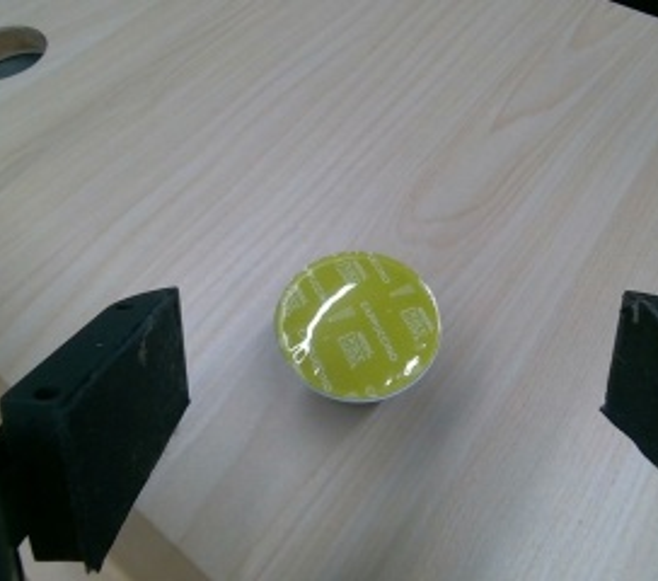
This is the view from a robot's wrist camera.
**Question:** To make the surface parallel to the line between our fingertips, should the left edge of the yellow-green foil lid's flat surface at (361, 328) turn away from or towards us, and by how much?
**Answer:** 0 degrees

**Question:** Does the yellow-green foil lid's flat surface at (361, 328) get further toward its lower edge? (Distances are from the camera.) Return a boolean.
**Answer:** false

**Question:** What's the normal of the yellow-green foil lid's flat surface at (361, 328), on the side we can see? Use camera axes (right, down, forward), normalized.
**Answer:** [-0.03, -0.49, -0.87]

